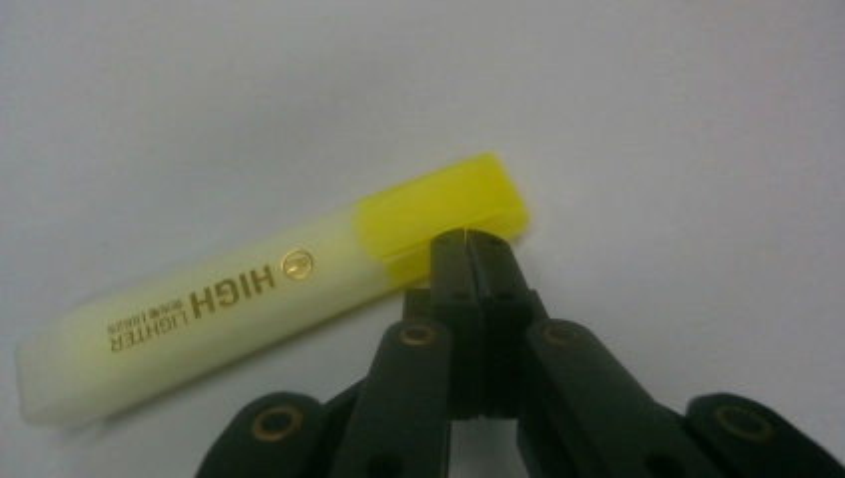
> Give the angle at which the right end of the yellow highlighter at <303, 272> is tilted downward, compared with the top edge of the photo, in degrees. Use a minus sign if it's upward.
-25
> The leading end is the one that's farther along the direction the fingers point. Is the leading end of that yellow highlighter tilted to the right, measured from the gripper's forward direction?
Yes.
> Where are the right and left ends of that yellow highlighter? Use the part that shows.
<511, 173> and <18, 407>
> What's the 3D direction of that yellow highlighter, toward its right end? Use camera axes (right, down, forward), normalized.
x=0.86, y=-0.42, z=0.28
